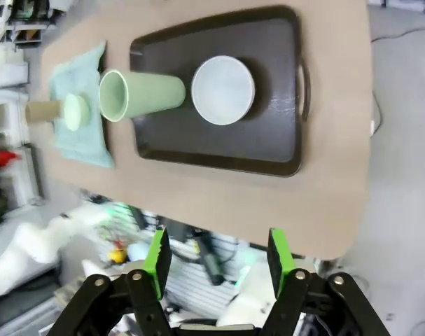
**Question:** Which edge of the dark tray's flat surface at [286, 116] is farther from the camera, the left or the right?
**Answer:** Left

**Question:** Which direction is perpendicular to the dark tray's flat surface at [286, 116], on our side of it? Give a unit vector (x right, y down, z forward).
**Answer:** x=-0.53, y=0.25, z=-0.81

